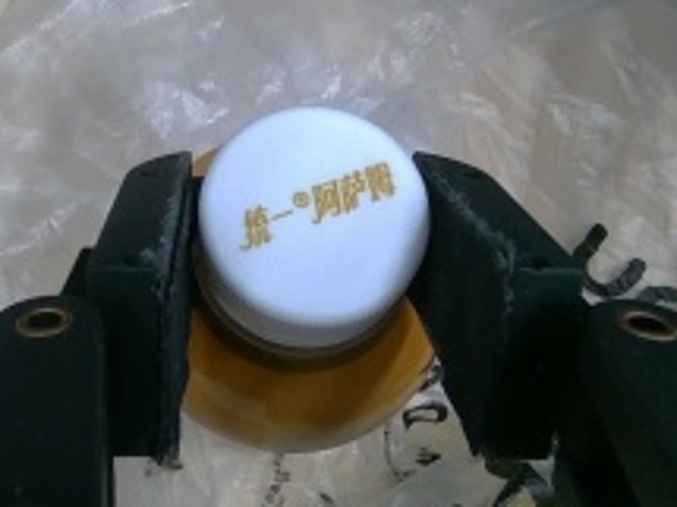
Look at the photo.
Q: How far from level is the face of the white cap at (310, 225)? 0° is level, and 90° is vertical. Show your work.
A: Normal (right, down, forward): (0.14, -0.23, -0.96)
Up: (0.14, -0.24, -0.96)
Result: 0°
